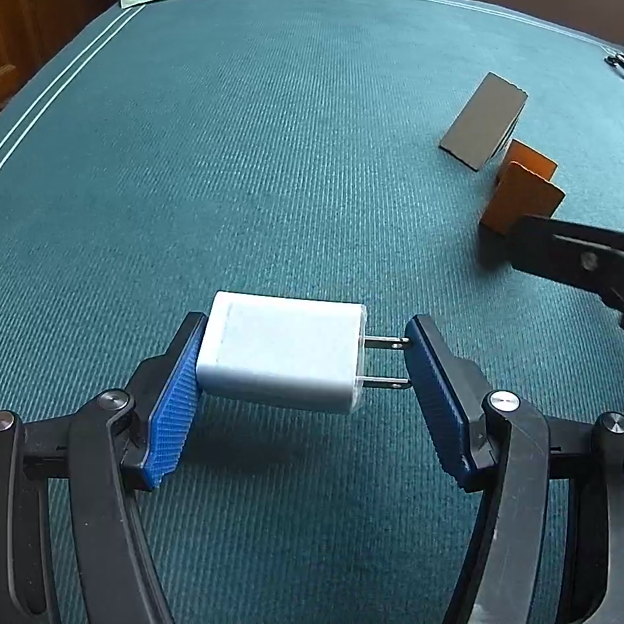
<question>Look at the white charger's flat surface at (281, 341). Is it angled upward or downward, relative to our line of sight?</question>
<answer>upward</answer>
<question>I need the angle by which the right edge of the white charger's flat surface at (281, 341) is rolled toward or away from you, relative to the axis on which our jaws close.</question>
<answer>toward me by 3 degrees</answer>
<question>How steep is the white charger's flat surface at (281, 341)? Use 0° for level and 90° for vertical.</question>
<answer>6 degrees</answer>
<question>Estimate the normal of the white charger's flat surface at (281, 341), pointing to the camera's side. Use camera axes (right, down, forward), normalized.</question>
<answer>(-0.02, -0.45, -0.89)</answer>
